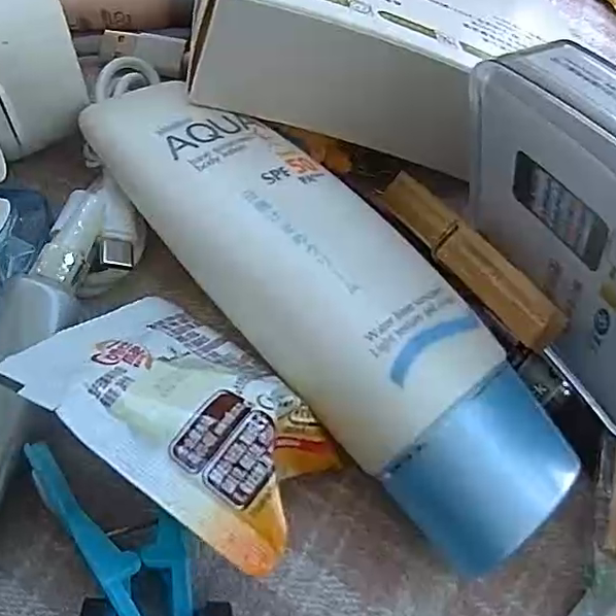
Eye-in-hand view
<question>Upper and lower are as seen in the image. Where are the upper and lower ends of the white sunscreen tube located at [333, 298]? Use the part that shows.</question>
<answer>[106, 87] and [532, 535]</answer>
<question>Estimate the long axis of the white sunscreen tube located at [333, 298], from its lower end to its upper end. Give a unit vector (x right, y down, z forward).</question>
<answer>(-0.65, -0.70, 0.29)</answer>
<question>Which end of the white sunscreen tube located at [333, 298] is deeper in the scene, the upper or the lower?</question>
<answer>the upper end</answer>
